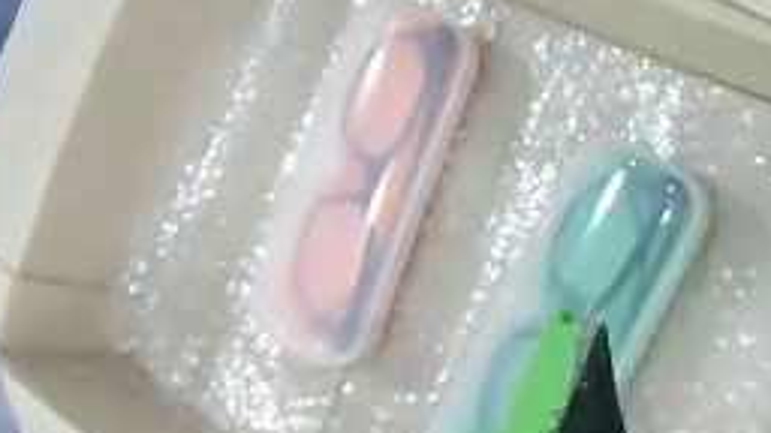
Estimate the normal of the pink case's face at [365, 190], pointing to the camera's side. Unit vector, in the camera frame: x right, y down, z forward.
(-0.48, -0.11, -0.87)

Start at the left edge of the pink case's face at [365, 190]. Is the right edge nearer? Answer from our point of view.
yes

